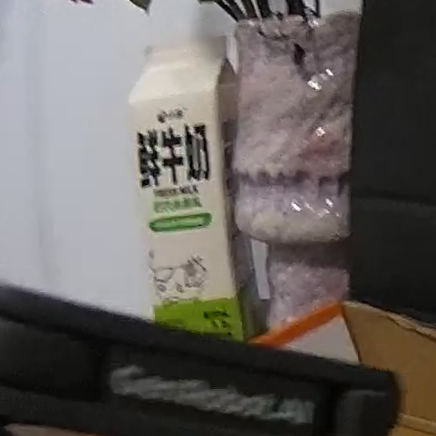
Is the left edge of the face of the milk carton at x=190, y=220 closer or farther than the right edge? Farther.
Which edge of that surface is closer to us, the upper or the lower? The upper edge.
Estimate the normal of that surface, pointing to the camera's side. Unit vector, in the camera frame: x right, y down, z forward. [-0.28, 0.20, -0.94]
